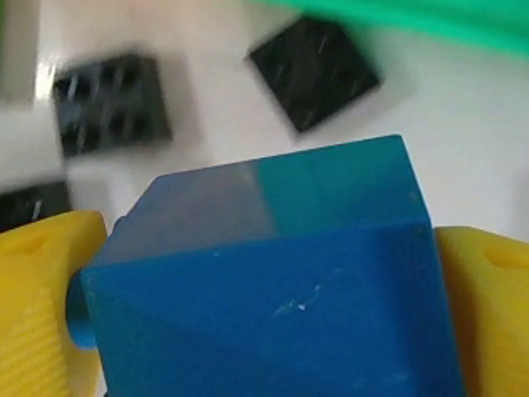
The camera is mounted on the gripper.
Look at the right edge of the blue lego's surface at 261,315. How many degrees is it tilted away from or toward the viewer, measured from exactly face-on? 6 degrees toward
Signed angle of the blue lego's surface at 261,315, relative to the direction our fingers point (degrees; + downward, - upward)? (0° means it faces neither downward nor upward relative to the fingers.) -18
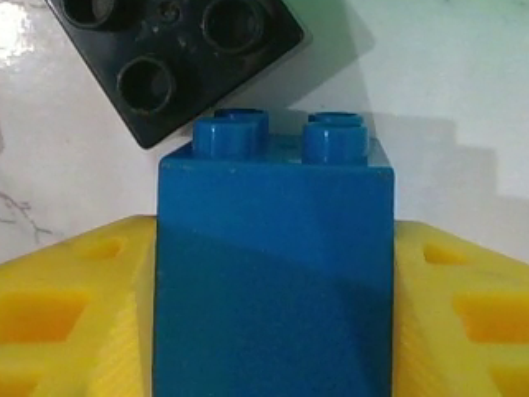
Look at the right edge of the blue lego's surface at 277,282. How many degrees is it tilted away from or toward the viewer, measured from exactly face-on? 5 degrees toward
